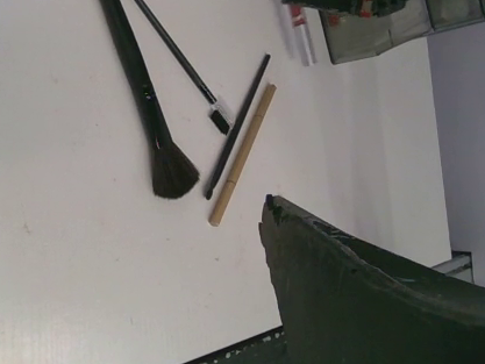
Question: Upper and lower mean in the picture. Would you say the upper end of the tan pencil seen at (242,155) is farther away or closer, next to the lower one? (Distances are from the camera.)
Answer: Farther away.

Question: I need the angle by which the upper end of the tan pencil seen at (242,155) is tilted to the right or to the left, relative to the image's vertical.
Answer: Right by 23 deg.

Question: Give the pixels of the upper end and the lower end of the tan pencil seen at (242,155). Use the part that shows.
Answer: (272,84) and (212,225)

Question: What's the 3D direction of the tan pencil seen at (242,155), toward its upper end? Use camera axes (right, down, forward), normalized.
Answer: [0.33, -0.80, 0.50]

